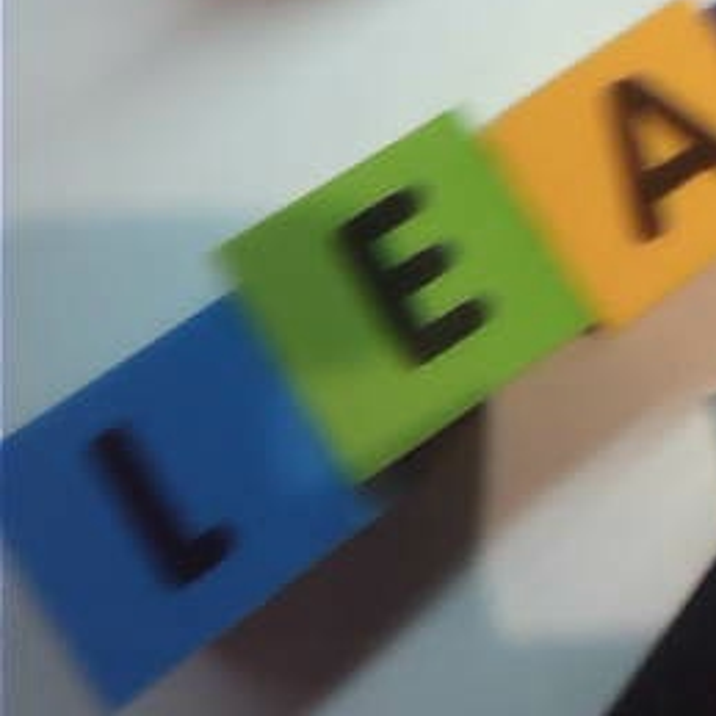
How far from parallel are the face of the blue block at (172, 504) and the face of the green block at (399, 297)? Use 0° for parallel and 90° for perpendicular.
5°

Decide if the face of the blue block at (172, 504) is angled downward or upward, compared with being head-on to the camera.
down

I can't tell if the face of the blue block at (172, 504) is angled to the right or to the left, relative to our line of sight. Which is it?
left

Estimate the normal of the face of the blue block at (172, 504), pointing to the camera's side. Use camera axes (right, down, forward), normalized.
[-0.25, 0.09, -0.96]

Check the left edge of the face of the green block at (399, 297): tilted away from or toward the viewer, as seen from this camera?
away

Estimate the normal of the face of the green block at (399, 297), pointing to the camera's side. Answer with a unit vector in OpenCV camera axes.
[-0.33, 0.06, -0.94]

